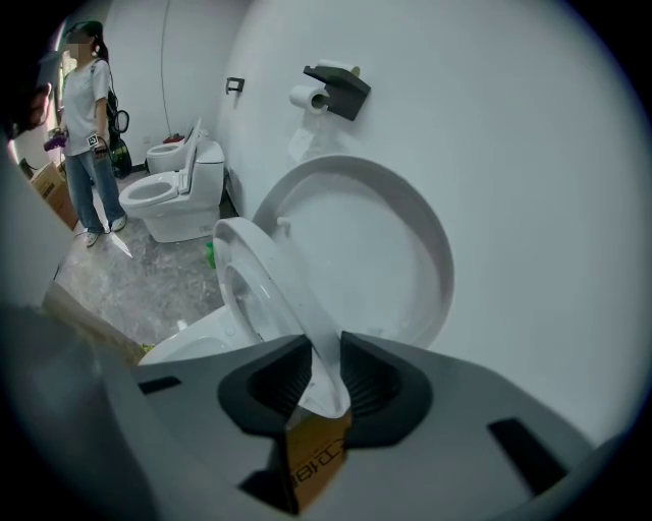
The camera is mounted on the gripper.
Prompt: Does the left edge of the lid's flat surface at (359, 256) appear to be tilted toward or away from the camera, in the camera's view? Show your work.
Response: Normal (right, down, forward): [-0.60, 0.25, -0.76]
Result: Away

